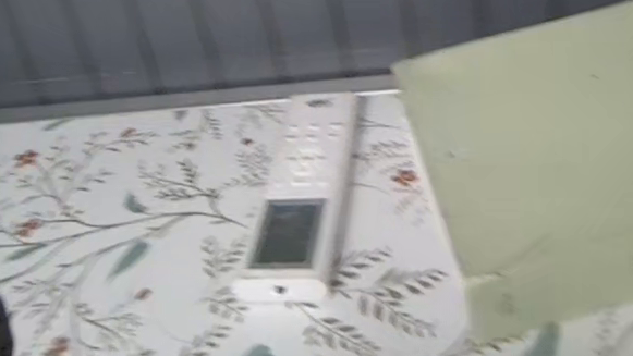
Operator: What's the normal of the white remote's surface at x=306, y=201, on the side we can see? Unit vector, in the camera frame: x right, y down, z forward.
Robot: [-0.18, -0.73, -0.66]
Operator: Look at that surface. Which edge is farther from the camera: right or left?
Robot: left
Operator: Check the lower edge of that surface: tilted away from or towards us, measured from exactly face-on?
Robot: towards
